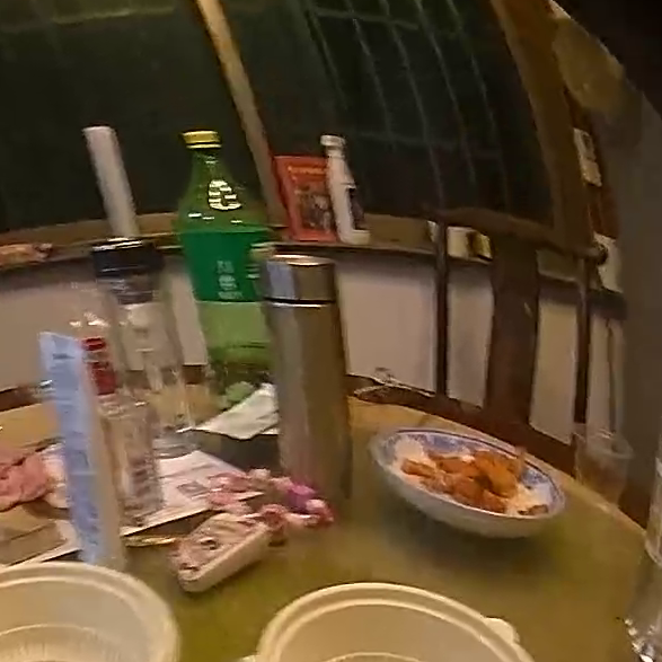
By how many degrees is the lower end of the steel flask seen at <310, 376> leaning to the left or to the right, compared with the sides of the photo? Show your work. Ends: lower <317, 503>; upper <291, 250>
Result: 6° right
